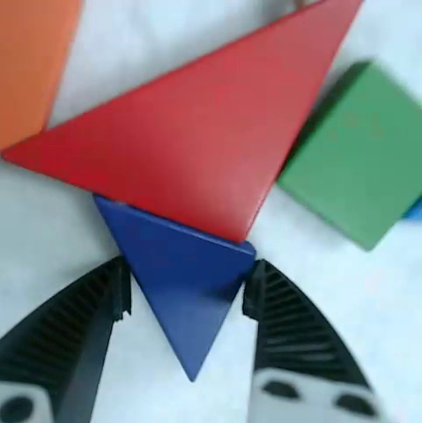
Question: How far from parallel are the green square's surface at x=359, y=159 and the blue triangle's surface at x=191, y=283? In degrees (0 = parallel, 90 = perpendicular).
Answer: 1 degree

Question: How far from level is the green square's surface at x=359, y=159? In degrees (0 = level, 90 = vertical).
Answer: 1 degree

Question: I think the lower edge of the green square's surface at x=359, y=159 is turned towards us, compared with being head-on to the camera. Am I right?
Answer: Nope

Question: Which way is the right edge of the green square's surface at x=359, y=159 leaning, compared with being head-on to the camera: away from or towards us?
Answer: Away

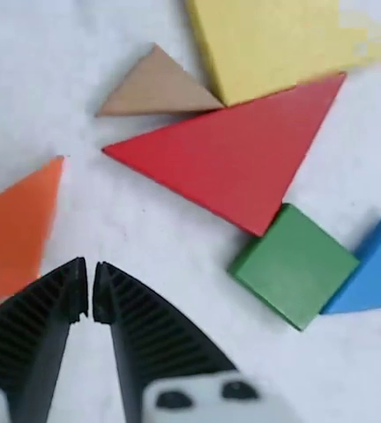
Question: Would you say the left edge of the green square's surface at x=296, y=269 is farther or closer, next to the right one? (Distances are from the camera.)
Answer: Closer

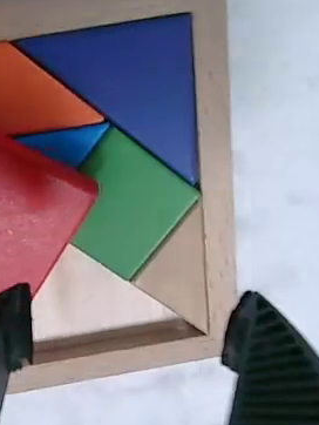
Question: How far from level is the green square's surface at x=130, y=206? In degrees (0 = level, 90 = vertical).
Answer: 5 degrees

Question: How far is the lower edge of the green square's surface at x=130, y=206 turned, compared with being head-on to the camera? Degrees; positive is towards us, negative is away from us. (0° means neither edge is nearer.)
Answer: -19

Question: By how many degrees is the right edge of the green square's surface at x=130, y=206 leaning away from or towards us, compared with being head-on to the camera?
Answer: Away by 16 degrees

